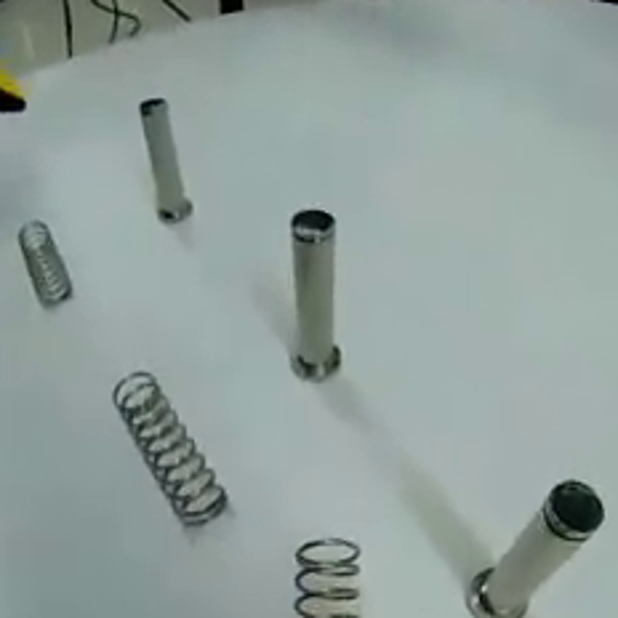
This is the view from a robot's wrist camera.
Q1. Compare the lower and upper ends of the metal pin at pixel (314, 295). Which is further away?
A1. The lower end.

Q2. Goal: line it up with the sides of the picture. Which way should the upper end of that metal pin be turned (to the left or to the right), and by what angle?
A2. Turn it to the right by 1 degree.

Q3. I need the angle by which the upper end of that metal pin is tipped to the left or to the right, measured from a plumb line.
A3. To the right by 1 degree.

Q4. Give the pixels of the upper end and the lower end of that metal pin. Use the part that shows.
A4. (313, 211) and (316, 379)

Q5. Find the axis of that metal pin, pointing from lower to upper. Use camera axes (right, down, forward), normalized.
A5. x=-0.02, y=-0.74, z=-0.68

